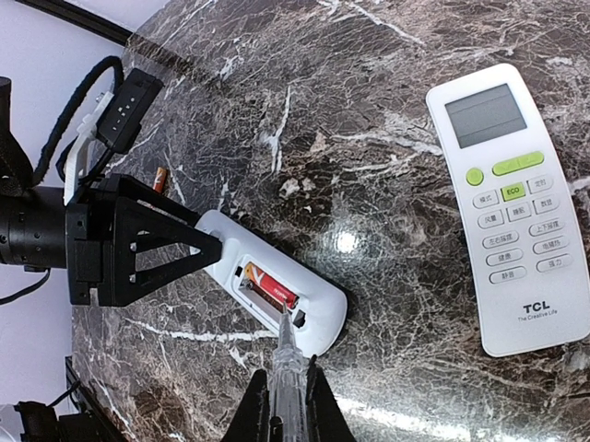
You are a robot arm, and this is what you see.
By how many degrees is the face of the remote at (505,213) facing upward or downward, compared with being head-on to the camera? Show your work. Normal (right, down, forward): x=-0.59, y=-0.16, z=-0.79
Result: 10 deg up
